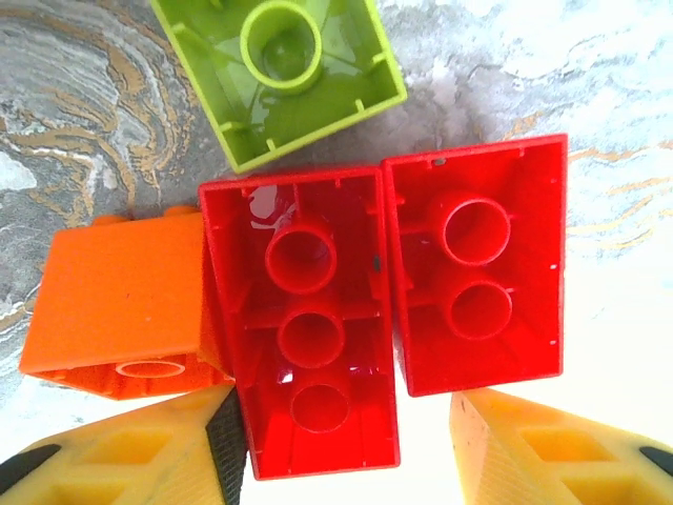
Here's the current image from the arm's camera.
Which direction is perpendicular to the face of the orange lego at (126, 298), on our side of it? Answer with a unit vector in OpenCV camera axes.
x=-0.04, y=-0.49, z=-0.87

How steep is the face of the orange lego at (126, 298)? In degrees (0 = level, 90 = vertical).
46 deg

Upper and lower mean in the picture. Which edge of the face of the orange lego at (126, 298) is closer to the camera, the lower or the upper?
the lower edge

